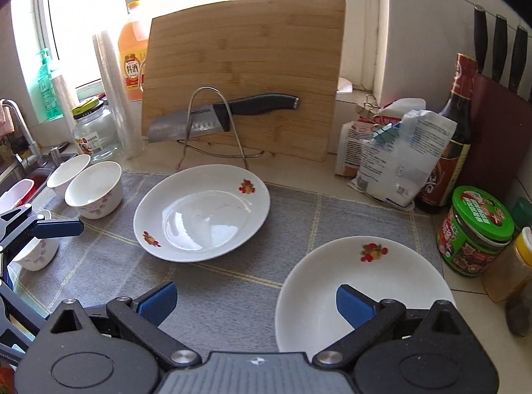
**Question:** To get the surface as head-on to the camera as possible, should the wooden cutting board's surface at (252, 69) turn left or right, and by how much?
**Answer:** Turn it 25° right

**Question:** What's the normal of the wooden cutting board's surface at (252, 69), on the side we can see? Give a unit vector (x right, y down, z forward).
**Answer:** (-0.36, 0.28, -0.89)

